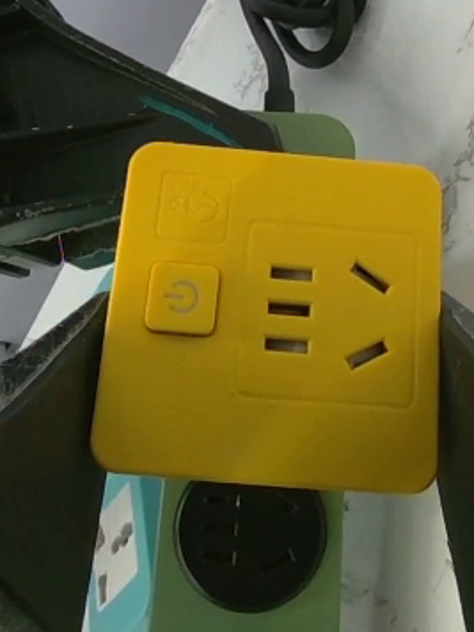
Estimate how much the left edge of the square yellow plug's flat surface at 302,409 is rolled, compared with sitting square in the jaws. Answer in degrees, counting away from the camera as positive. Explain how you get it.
Normal (right, down, forward): [-0.01, -0.08, -1.00]
Line between the fingertips: [1.00, 0.00, -0.06]
Result: -3

